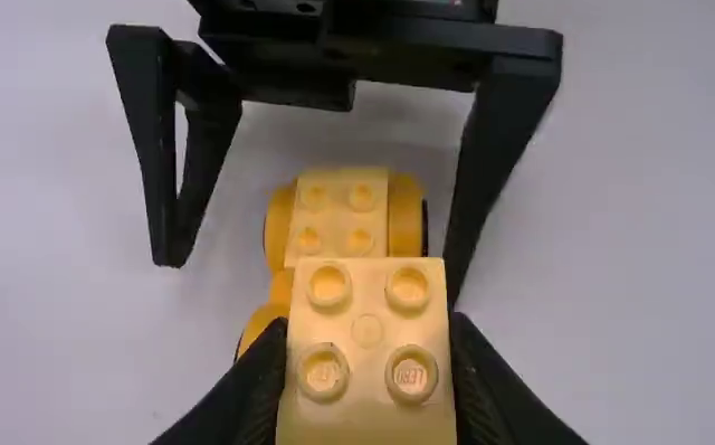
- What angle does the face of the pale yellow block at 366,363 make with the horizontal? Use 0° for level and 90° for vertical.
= 4 degrees
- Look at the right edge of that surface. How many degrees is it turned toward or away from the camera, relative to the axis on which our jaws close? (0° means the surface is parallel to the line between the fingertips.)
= toward the camera by 2 degrees
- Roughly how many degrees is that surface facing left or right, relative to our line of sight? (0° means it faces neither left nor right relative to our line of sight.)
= left by 2 degrees
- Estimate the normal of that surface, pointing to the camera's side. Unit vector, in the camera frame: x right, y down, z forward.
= (-0.06, -0.42, -0.91)
